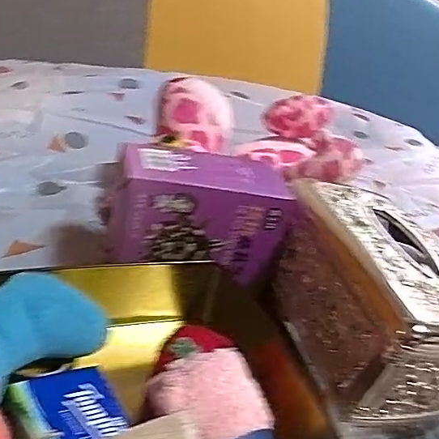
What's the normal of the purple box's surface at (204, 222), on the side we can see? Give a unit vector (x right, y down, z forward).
x=0.24, y=0.47, z=-0.85
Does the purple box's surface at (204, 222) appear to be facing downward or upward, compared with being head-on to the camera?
Down
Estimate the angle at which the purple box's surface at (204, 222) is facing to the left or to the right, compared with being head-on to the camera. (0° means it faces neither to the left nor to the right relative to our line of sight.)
Right by 14°
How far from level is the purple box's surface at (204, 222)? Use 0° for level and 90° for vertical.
87°
